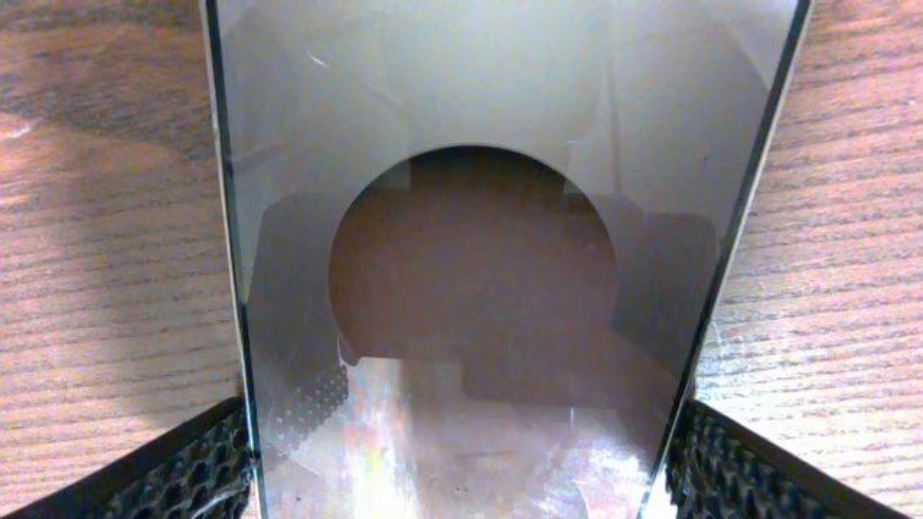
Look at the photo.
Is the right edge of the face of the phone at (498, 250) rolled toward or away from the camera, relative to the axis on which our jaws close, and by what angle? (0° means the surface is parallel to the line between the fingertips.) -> 0 deg
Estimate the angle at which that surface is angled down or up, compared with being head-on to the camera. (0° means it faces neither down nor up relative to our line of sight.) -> down by 18 deg
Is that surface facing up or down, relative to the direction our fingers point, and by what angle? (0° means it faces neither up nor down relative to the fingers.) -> up by 7 deg
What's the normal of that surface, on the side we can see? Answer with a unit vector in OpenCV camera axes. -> [-0.01, 0.33, -0.94]
